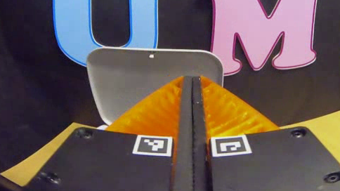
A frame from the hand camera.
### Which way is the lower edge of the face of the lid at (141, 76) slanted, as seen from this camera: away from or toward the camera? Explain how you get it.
Normal (right, down, forward): (-0.04, 0.55, -0.84)
Result: Away from the camera

